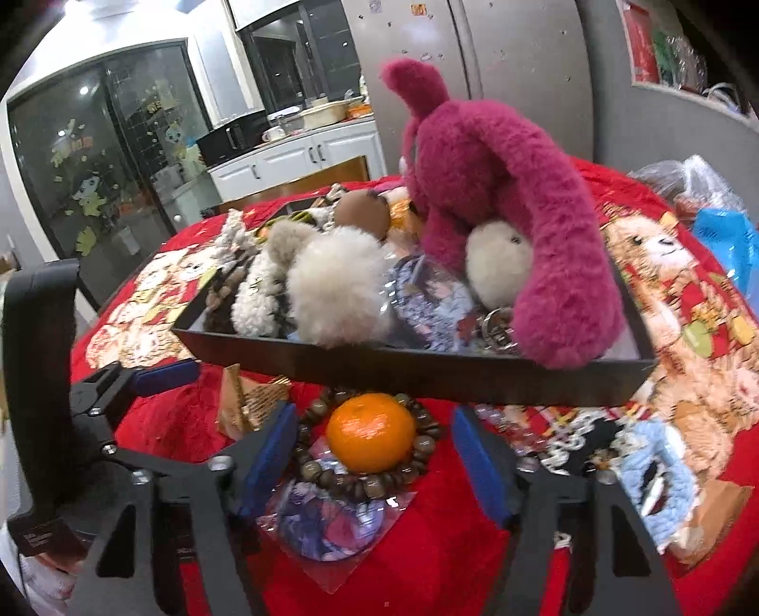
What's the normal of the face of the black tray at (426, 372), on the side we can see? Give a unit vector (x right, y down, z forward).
(-0.26, 0.69, -0.68)

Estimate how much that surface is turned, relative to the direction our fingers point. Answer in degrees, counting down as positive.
35

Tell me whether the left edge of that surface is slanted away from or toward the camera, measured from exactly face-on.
away

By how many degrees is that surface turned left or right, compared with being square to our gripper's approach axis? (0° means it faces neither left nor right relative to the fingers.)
19 degrees left

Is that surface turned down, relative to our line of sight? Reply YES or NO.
YES

